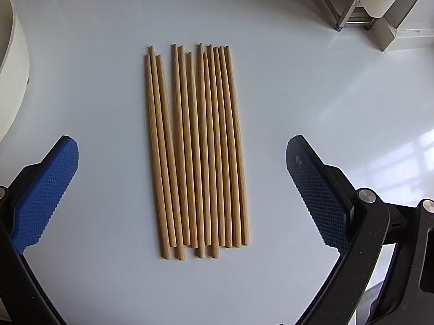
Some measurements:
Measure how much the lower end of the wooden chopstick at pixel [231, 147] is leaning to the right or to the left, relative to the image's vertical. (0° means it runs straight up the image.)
5 degrees to the right.
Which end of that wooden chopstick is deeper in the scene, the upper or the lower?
The upper end.
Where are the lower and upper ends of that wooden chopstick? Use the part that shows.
[237, 247] and [221, 47]
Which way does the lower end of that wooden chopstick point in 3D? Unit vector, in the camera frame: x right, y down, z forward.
[0.06, 0.98, -0.20]
